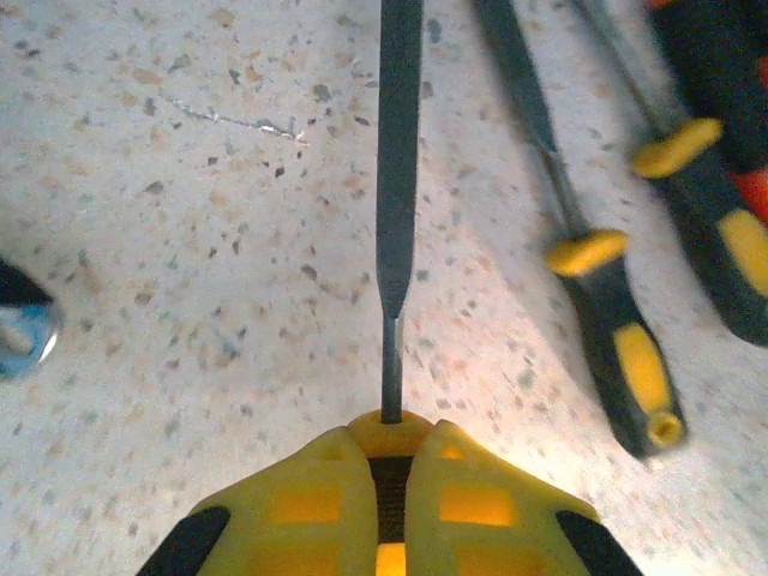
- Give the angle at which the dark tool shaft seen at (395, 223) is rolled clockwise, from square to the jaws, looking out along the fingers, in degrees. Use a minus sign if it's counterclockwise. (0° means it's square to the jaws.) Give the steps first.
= Ends: upper (401, 0); lower (389, 423)
Axis, lower to upper (right, down, forward): (0.02, -0.99, -0.17)
Fingers: (0.02, -0.46, 0.89)
Result: 2
